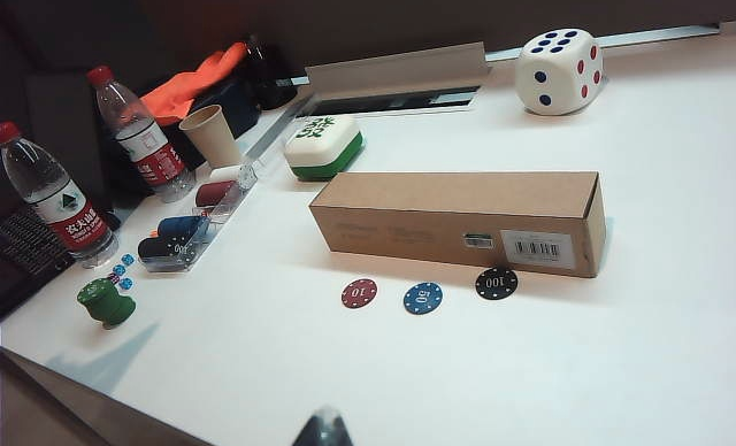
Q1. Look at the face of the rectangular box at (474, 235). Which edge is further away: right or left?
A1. left

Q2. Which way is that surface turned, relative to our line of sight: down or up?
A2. down

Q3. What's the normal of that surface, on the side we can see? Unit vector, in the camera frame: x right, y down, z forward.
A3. [-0.48, 0.62, -0.62]

